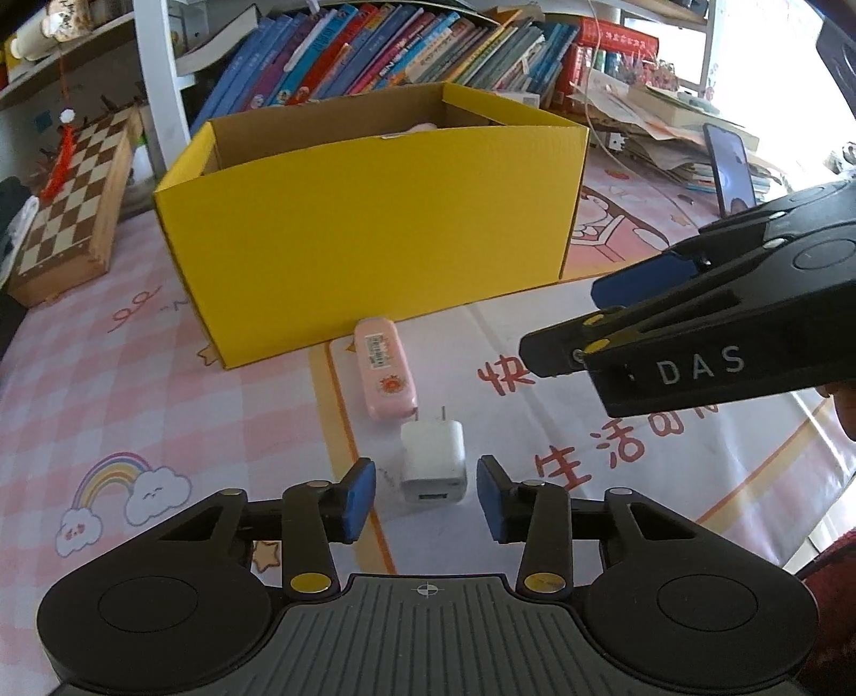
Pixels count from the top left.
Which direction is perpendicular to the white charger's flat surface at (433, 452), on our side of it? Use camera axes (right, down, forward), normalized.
[-0.06, -0.71, -0.70]
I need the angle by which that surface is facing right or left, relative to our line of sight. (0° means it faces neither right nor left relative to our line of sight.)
3° left
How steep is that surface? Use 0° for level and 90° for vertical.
3°
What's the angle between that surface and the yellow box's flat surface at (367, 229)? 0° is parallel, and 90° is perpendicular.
88°
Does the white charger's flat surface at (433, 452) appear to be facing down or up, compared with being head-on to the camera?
Up
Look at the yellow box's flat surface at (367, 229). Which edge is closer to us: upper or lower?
Upper
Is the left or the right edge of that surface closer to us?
Left
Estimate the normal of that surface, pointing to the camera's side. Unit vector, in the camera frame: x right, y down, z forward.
[0.36, 0.67, -0.65]
